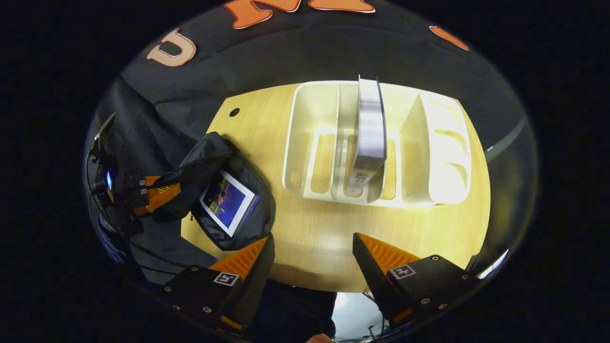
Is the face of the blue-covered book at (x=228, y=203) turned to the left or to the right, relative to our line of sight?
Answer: to the left
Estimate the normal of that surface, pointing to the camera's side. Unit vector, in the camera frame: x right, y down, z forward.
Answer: [-0.31, -0.25, -0.92]
